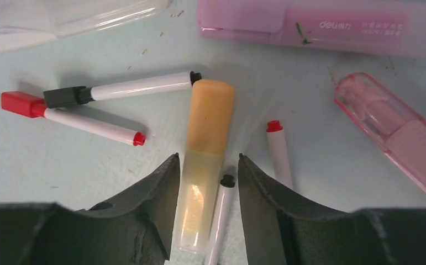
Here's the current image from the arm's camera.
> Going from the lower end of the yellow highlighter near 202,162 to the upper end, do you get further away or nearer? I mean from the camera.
nearer
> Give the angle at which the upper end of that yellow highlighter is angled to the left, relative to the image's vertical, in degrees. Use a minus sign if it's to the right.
-8
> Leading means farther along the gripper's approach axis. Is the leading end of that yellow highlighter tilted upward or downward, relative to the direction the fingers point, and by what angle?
up by 61 degrees
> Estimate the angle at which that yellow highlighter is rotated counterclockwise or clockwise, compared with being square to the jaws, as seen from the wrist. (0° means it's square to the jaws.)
CW by 9 degrees
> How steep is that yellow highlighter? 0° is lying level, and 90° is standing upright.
6 degrees
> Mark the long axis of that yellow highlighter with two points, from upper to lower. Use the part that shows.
214,80 and 189,252
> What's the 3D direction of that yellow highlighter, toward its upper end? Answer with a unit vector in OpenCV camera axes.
x=0.15, y=-0.92, z=-0.37
